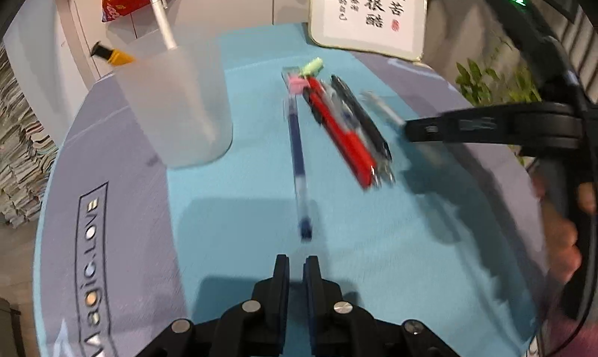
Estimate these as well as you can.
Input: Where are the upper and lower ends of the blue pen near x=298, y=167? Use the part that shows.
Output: x=290, y=94 and x=306, y=240
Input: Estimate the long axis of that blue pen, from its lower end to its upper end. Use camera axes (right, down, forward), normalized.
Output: [-0.09, -0.81, 0.58]
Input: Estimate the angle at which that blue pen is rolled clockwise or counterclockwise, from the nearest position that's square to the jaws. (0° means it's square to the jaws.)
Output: Counterclockwise by 7°
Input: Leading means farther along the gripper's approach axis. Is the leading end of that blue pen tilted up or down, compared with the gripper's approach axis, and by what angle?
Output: Up by 46°
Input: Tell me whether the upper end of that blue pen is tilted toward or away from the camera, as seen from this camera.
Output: Away
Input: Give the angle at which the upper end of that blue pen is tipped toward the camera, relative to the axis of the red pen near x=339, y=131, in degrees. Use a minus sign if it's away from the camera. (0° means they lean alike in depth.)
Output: -4
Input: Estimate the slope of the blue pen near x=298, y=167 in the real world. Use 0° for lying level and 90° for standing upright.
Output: 0°
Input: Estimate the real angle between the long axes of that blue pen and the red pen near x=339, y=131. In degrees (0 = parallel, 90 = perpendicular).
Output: 16°
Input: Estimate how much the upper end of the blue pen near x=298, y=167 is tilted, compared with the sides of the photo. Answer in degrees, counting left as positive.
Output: 7
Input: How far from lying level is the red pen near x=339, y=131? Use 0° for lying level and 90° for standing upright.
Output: 0°
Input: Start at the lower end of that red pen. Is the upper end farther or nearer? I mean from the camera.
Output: Farther
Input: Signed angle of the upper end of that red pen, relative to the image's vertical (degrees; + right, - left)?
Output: -35
